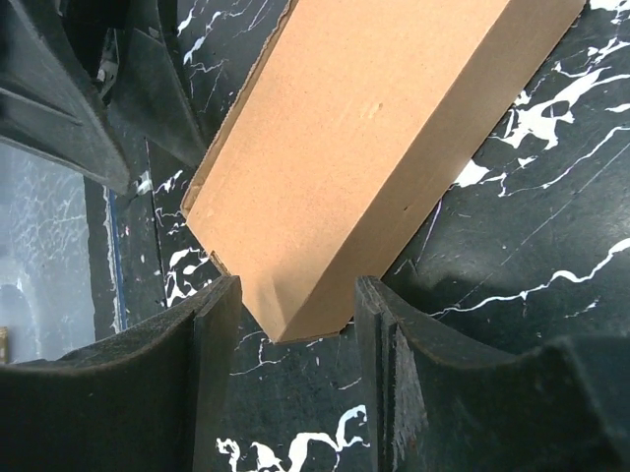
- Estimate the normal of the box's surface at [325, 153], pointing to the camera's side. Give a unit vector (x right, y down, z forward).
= (-0.61, -0.10, -0.79)
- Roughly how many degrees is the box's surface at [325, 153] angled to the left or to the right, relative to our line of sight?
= left by 37°
